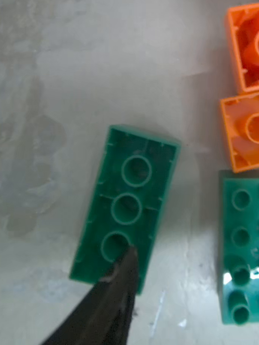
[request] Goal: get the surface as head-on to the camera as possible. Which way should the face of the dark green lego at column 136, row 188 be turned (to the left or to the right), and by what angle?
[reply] turn it 12° right
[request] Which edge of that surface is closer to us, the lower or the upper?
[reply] upper
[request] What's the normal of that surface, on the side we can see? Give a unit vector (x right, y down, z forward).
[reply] (-0.22, 0.20, -0.95)
